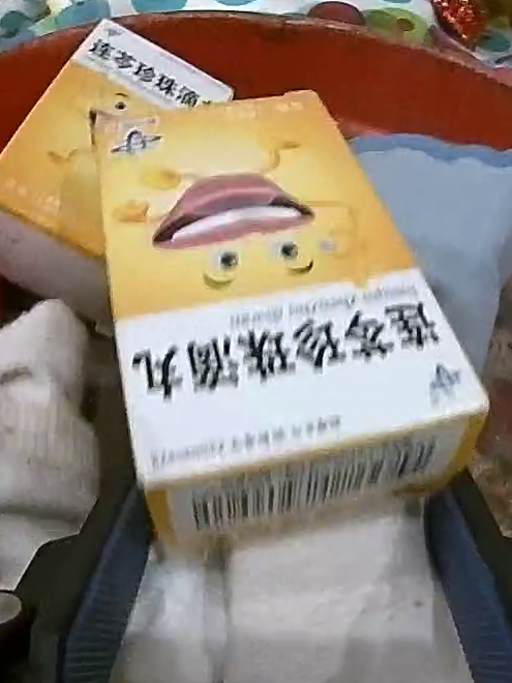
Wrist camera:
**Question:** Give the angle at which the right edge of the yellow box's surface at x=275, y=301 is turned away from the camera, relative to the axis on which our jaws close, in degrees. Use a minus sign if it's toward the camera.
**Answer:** 2

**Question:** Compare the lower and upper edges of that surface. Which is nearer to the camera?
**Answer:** lower

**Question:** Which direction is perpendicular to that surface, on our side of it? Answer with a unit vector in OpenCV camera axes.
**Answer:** x=0.00, y=-0.60, z=-0.80

